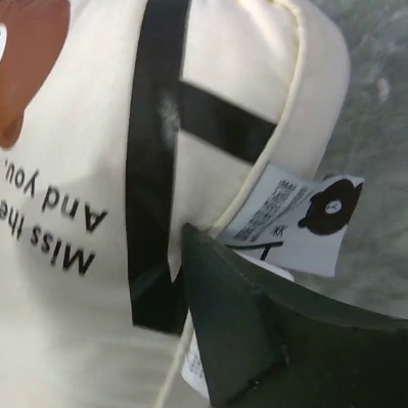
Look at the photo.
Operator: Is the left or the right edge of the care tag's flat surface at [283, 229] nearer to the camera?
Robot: The left edge
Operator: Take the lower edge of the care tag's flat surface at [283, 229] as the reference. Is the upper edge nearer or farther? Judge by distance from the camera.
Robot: Nearer
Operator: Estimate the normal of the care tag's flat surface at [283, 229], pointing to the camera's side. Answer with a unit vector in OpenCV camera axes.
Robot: x=0.32, y=0.53, z=-0.79
